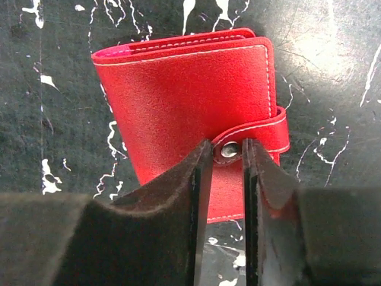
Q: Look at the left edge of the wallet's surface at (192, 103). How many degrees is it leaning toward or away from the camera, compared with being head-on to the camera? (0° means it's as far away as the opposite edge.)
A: Away from the camera by 5 degrees
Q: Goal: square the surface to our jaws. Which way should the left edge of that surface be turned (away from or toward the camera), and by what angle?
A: Turn it away from the camera by 2 degrees
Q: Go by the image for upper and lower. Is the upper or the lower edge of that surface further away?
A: The lower edge
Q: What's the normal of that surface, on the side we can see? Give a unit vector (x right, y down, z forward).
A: x=-0.08, y=0.56, z=-0.82
